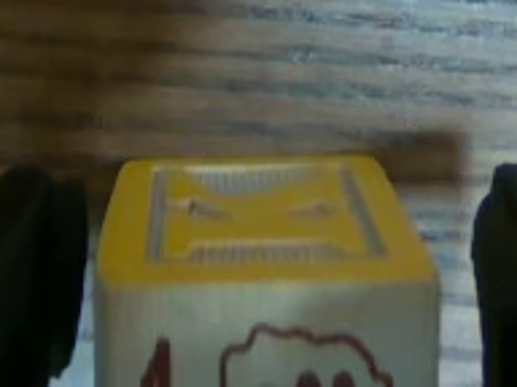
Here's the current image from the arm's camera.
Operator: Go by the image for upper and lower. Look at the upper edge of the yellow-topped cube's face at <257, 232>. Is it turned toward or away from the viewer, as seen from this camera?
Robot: Away
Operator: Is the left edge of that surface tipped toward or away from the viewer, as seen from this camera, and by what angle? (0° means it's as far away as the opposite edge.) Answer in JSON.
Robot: {"direction": "toward", "degrees": 2}
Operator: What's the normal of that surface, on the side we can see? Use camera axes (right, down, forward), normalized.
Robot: x=0.01, y=-0.92, z=-0.40
